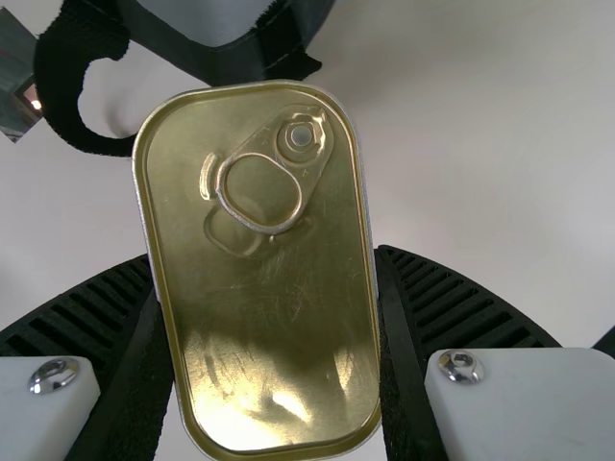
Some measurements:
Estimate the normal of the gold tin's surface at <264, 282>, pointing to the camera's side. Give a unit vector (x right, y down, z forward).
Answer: [0.05, 0.04, -1.00]
